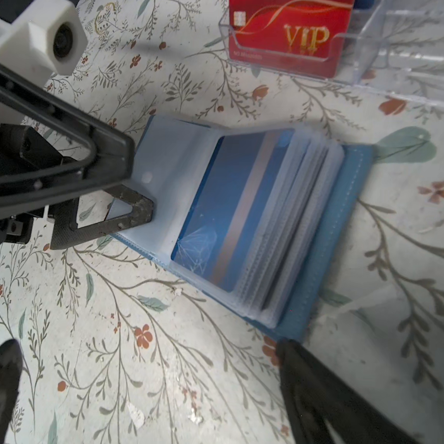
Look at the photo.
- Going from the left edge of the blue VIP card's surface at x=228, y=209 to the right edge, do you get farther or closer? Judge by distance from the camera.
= closer
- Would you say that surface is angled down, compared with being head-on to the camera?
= no
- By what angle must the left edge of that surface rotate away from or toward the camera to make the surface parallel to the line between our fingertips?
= turn it toward the camera by 48 degrees
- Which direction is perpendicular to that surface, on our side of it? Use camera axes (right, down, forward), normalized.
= (-0.57, -0.35, -0.75)
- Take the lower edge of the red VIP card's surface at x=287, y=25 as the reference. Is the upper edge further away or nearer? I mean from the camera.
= nearer
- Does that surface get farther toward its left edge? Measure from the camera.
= yes
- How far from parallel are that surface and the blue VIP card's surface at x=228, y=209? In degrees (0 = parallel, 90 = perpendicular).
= 56 degrees
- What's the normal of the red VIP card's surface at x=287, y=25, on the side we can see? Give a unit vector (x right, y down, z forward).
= (-0.70, 0.54, -0.47)
